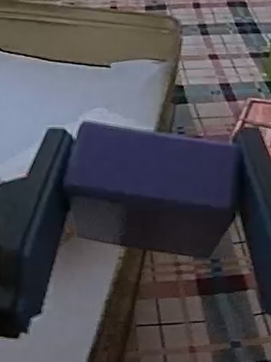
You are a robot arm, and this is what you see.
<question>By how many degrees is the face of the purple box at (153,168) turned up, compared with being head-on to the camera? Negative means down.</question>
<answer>27</answer>
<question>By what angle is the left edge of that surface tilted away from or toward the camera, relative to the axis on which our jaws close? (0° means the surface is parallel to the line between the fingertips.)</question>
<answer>toward the camera by 1 degree</answer>
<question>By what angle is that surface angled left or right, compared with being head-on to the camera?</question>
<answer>right by 2 degrees</answer>
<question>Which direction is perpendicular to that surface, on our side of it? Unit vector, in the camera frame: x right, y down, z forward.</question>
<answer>(0.00, -0.44, -0.90)</answer>
